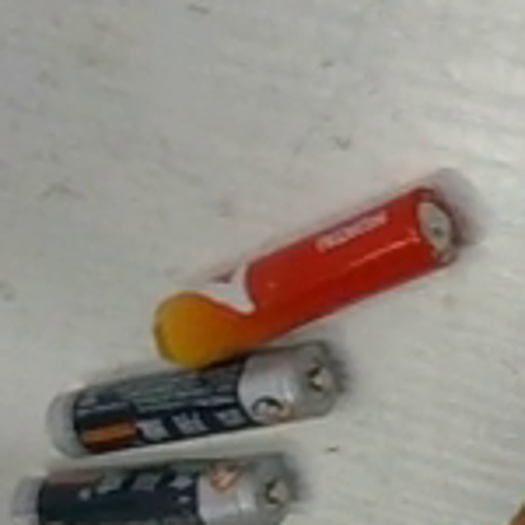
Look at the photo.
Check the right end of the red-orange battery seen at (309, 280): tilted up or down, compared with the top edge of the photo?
up

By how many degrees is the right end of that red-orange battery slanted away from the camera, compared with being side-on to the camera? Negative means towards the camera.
-33

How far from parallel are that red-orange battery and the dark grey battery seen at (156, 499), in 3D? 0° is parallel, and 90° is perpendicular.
13°

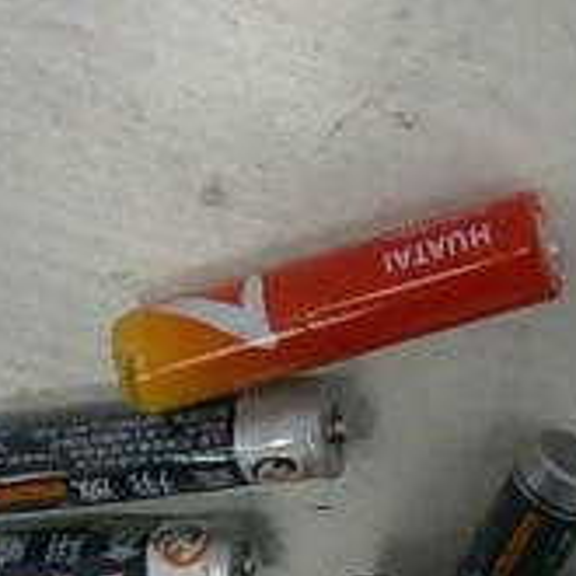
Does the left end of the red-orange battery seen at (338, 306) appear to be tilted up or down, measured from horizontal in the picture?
down

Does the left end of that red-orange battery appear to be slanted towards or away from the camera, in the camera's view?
away

